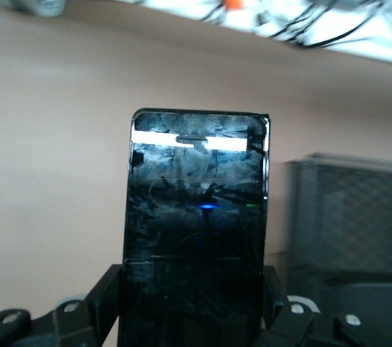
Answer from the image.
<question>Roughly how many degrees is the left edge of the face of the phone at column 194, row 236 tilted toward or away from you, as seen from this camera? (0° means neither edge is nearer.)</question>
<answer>Away from me by 5 degrees</answer>
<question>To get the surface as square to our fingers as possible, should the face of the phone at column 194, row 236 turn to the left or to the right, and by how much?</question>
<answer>Turn it to the right by 2 degrees</answer>
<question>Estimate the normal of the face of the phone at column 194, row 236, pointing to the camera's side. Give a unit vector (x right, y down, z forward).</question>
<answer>x=-0.08, y=-0.06, z=-0.99</answer>
